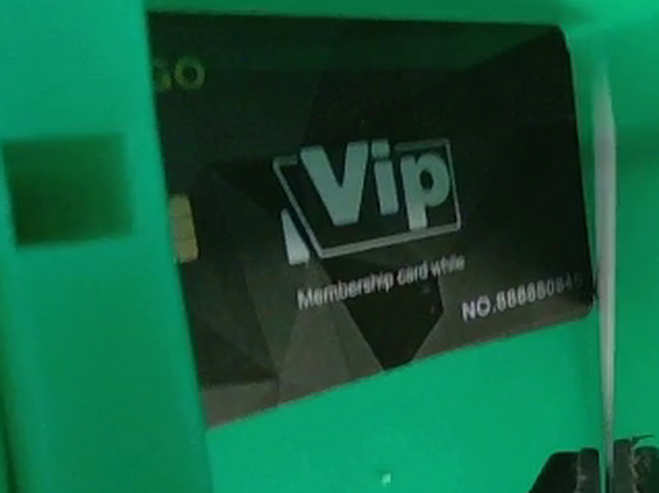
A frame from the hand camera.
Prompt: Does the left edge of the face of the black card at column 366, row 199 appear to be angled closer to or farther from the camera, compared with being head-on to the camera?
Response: Closer

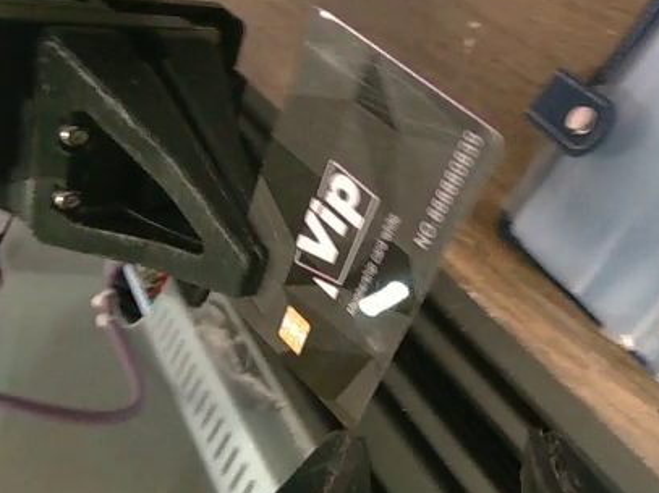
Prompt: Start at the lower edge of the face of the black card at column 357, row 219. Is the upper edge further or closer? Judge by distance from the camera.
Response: Closer

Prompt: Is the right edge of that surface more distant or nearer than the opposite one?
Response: Nearer

